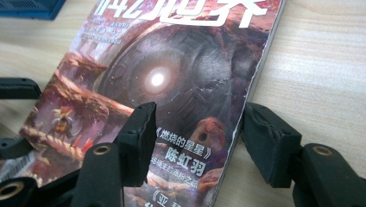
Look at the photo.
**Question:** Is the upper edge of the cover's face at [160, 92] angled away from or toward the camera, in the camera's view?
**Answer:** away

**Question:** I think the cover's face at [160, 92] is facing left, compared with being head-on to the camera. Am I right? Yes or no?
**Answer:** yes

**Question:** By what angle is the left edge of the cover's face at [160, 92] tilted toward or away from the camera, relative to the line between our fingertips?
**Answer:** away by 21°

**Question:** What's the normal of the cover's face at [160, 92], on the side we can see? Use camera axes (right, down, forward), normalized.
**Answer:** [-0.34, -0.34, -0.88]

